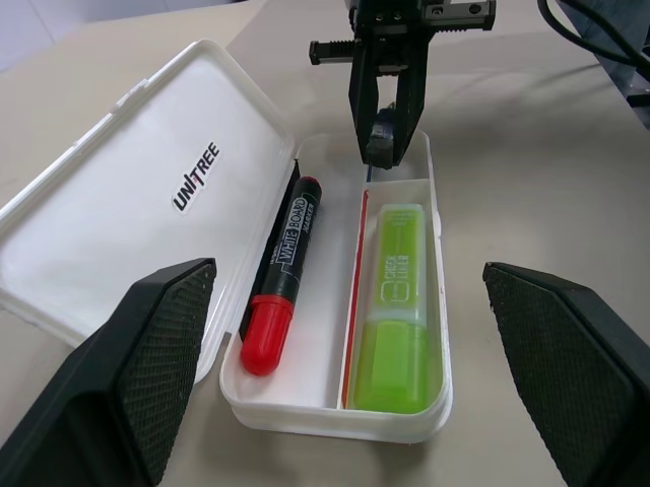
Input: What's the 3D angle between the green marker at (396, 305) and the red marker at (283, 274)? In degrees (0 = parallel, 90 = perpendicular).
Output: 2°
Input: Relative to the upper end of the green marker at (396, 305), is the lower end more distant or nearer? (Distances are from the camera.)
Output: nearer
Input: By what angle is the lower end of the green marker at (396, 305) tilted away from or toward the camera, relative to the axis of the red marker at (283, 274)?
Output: toward by 2°
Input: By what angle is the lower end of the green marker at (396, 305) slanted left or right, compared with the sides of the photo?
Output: left by 5°
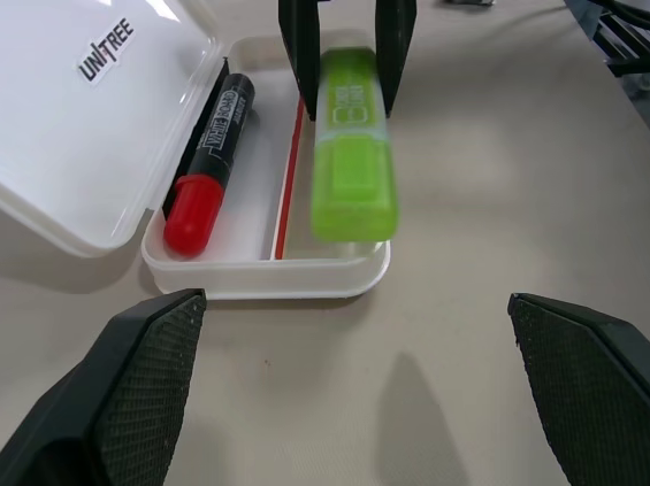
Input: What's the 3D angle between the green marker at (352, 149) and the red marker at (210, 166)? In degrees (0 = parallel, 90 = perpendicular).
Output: 3°
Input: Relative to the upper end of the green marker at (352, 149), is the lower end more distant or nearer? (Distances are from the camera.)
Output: nearer
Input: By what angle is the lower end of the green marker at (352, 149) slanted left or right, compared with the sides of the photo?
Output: right by 2°
